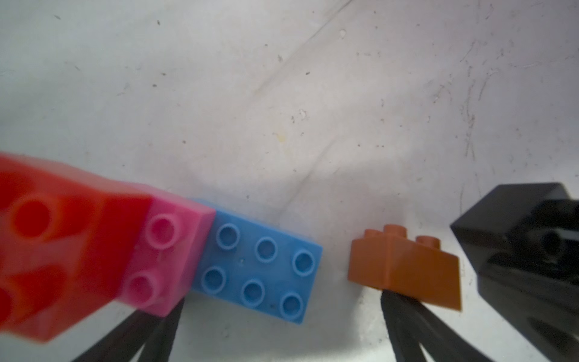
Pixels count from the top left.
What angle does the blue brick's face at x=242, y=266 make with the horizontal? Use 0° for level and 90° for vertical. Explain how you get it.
Normal (right, down, forward): x=0.12, y=-0.11, z=-0.99
Up: x=0.12, y=-0.10, z=-0.99
Result: 1°
